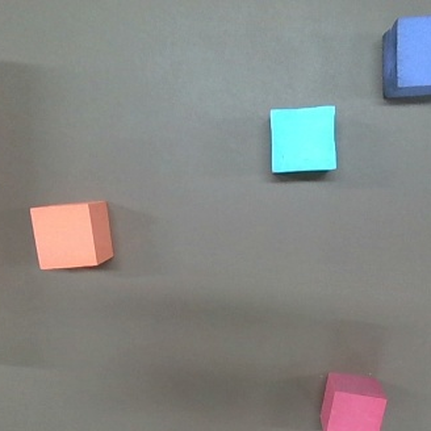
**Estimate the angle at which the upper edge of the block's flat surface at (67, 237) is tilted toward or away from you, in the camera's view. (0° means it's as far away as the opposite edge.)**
Toward by 7 degrees

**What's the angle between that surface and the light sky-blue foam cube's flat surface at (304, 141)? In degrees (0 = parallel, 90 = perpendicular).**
2 degrees

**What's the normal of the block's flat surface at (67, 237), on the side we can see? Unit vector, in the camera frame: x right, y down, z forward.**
[-0.06, 0.06, -1.00]

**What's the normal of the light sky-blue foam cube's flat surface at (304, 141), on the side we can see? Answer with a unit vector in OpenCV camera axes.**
[-0.09, 0.05, -0.99]

